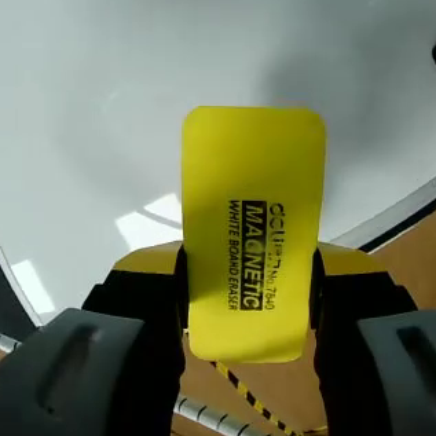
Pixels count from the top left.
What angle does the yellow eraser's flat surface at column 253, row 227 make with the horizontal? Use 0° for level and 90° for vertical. 2°
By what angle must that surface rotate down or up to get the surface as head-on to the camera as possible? turn it up by 16°
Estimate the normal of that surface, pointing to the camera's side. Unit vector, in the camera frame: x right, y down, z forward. [-0.10, 0.24, -0.96]
